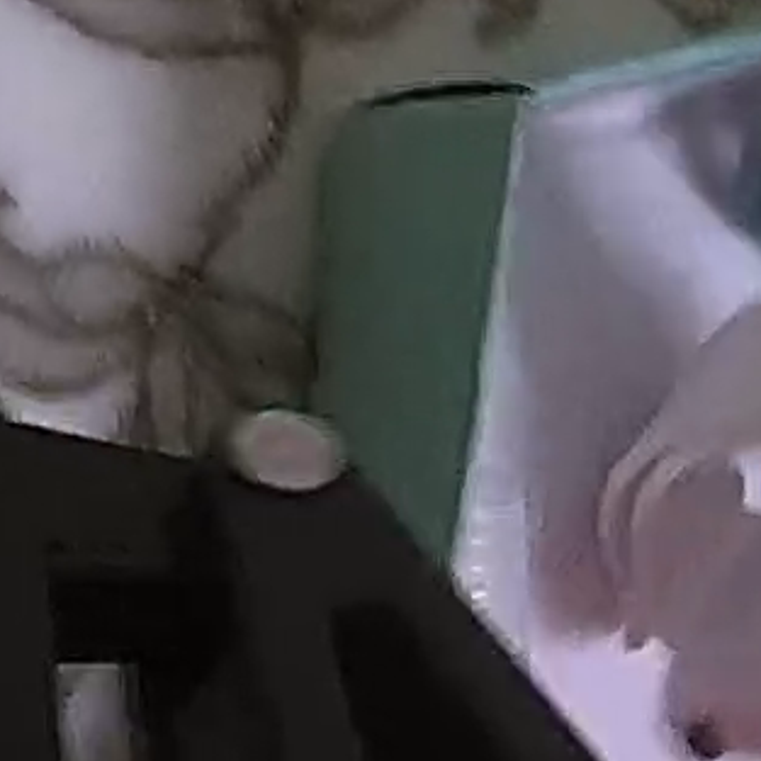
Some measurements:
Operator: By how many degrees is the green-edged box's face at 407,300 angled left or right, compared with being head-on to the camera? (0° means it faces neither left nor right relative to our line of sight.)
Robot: 58 degrees left.
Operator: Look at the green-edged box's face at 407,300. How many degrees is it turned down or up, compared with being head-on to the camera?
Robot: 1 degree up.
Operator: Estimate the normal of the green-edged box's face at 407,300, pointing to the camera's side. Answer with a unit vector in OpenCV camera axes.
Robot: x=-0.85, y=0.00, z=-0.52
